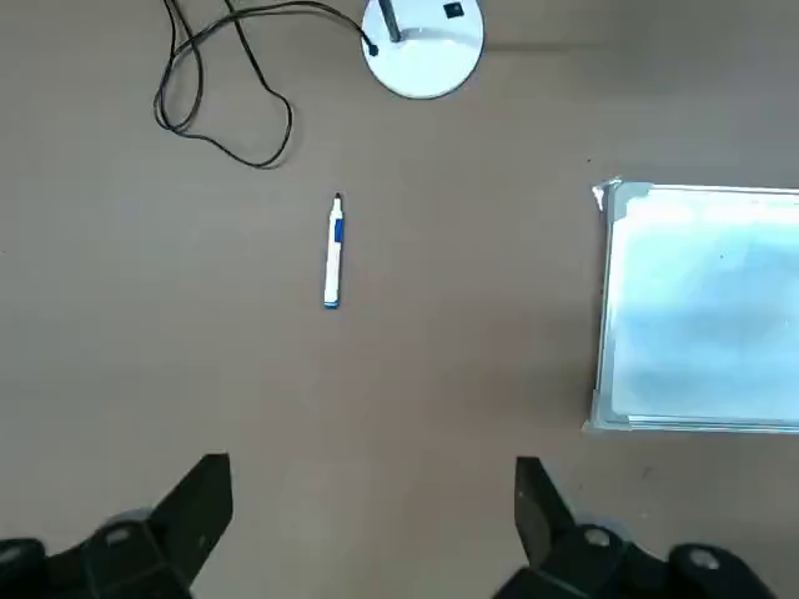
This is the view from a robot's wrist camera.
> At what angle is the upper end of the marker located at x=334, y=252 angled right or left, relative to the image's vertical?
4 degrees right
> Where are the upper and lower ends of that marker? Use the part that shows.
x=338, y=193 and x=331, y=308
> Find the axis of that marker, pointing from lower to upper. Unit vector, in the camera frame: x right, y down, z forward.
(0.07, -0.99, -0.07)
